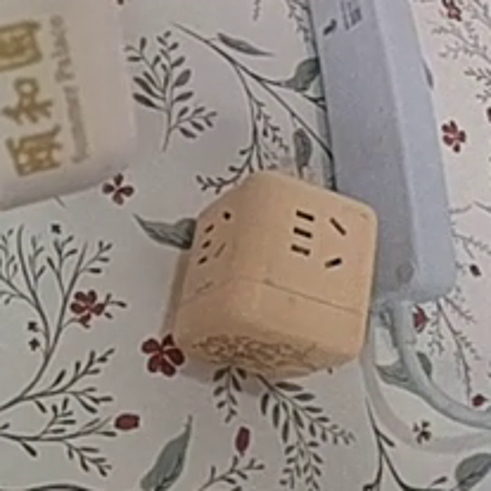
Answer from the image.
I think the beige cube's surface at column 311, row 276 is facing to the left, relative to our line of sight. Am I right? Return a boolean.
False
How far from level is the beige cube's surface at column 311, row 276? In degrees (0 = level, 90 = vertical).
1 degree.
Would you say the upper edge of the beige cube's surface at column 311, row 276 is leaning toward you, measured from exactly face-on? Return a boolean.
False
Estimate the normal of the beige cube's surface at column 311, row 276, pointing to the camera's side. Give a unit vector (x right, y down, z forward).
[0.47, -0.27, -0.84]
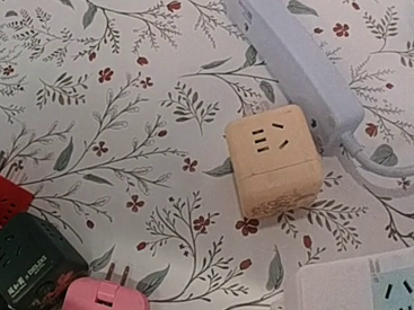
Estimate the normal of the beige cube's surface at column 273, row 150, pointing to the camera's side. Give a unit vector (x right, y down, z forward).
[-0.12, -0.36, -0.92]
